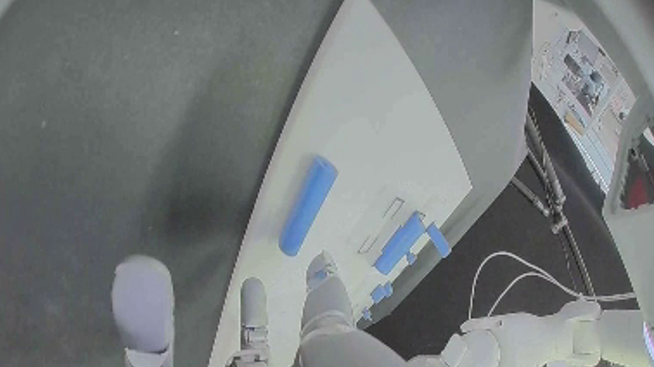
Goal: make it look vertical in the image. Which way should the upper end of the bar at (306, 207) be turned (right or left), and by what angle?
Turn it left by 25 degrees
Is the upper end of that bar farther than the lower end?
No
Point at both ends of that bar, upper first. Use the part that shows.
(328, 162) and (285, 253)
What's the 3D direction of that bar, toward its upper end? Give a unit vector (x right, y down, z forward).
(0.50, -0.81, -0.31)
